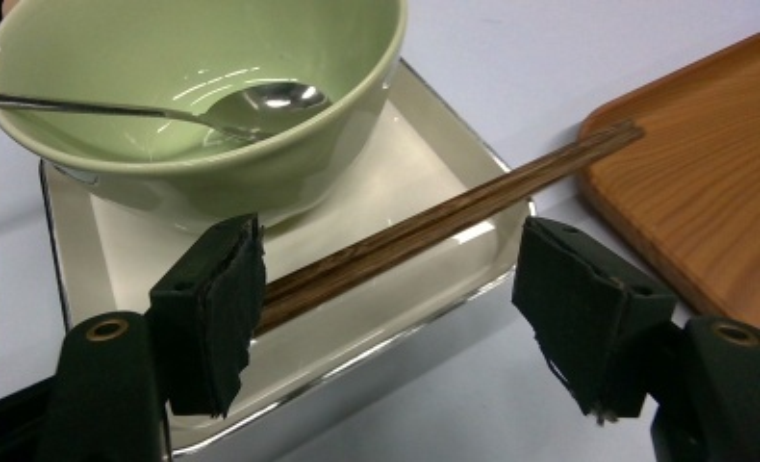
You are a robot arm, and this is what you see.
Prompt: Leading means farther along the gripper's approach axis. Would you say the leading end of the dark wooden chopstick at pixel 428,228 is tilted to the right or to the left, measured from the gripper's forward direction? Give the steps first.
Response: Ends: right 639,125; left 248,315
Axis, left to right (right, down, forward): [0.87, -0.41, 0.27]
Fingers: [-0.06, -0.32, 0.95]
Result: Right.

